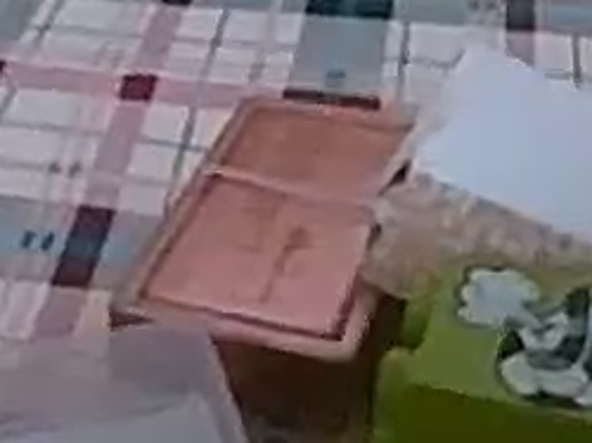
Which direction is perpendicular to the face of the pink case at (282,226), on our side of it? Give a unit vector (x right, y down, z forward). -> [0.03, -0.80, -0.59]
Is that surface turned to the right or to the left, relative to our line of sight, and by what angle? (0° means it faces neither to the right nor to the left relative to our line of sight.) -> Right by 2 degrees
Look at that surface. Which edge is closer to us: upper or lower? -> Lower
